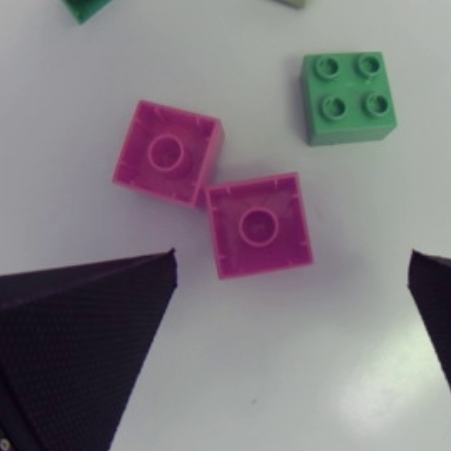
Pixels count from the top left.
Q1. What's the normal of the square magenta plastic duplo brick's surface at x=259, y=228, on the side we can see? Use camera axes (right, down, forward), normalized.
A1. (-0.09, -0.04, -1.00)

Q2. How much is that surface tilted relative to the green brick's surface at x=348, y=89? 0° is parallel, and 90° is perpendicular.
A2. 3°

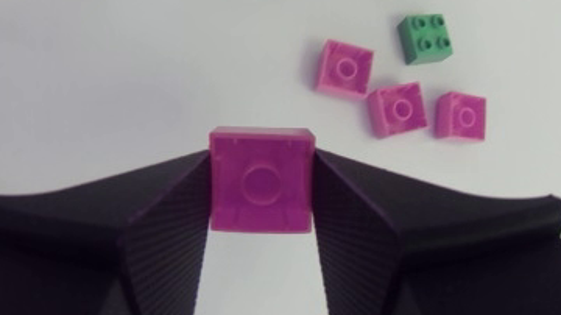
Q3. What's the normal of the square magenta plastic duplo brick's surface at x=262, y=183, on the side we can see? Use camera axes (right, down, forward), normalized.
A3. (0.02, 0.24, -0.97)

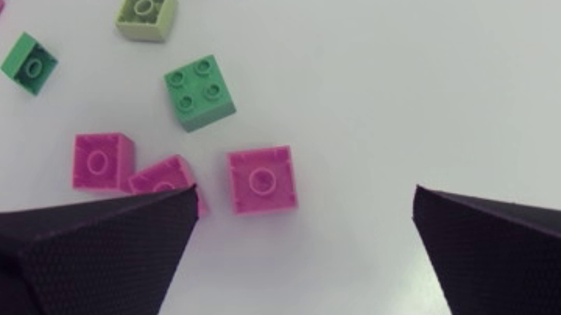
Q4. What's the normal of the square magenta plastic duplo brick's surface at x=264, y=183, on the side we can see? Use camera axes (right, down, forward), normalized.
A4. (-0.07, -0.24, -0.97)

